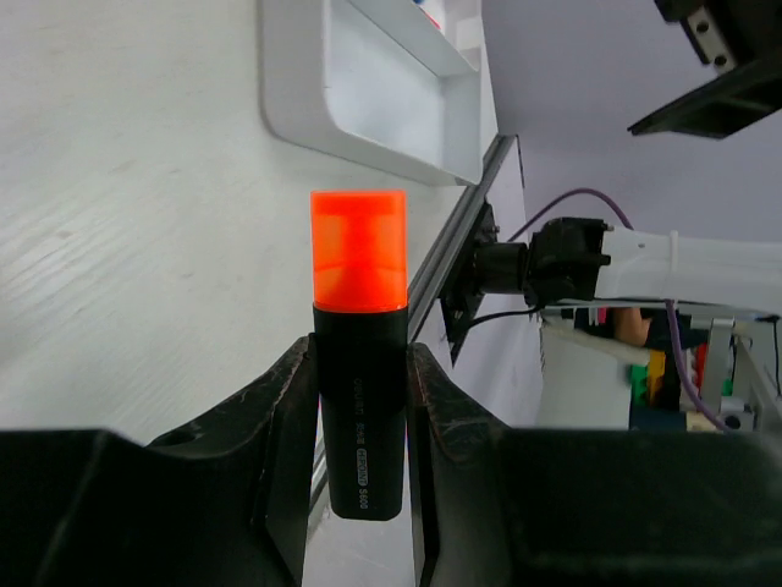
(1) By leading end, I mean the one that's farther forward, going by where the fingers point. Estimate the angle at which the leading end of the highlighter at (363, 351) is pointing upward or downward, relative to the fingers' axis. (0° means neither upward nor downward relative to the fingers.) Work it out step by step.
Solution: Ends: upper (360, 191); lower (366, 521)
Axis, lower to upper (right, down, forward): (0.00, -0.97, -0.24)
Fingers: (0.00, -0.77, 0.64)
Result: 54 deg up
